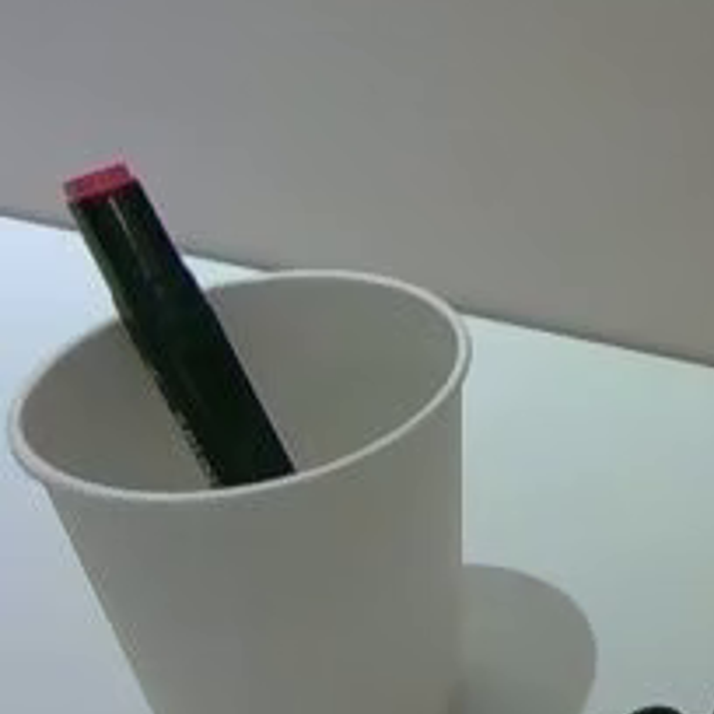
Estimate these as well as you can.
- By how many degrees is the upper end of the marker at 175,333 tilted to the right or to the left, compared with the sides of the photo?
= Left by 28 deg.
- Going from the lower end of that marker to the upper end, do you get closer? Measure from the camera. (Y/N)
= Y
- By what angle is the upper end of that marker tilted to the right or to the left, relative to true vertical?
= Left by 5 deg.
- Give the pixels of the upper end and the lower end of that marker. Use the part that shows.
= 90,171 and 257,489
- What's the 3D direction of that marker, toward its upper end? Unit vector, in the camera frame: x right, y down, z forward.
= [-0.40, -0.88, -0.26]
